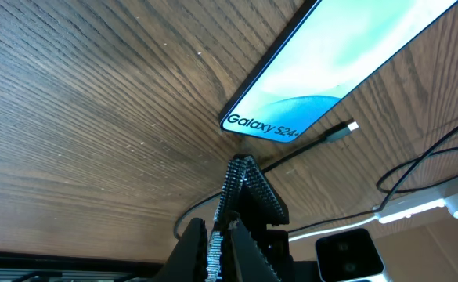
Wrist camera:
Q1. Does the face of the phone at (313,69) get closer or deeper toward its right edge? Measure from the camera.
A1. Deeper

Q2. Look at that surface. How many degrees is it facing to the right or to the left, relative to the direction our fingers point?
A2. 11 degrees to the right

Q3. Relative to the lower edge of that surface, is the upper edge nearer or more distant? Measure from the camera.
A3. Nearer

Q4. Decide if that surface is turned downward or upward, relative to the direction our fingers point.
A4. Downward

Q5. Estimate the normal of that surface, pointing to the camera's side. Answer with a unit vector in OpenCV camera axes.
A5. (0.21, 0.80, -0.57)

